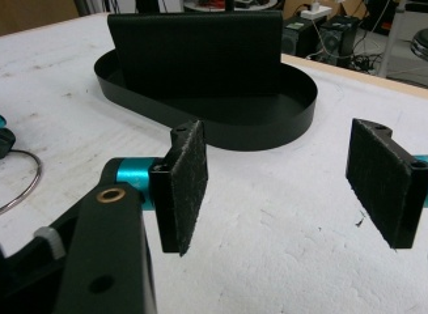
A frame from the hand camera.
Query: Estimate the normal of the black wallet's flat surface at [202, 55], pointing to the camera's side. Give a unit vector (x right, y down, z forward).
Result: x=-0.07, y=0.61, z=-0.79
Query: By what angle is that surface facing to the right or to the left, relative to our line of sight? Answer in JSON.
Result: {"direction": "left", "degrees": 7}
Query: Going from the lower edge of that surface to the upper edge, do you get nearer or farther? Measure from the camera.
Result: nearer
